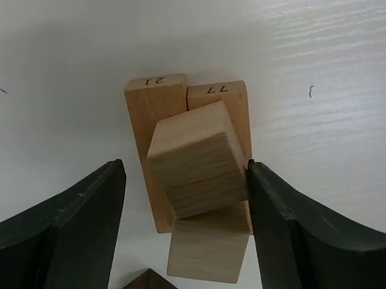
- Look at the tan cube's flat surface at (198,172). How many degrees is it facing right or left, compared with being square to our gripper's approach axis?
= 1° right
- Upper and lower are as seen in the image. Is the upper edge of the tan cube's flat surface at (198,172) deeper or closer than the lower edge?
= closer
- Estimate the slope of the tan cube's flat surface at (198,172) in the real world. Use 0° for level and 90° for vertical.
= 3°
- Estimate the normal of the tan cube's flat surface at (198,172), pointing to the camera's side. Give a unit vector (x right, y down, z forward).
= (0.00, 0.45, -0.89)
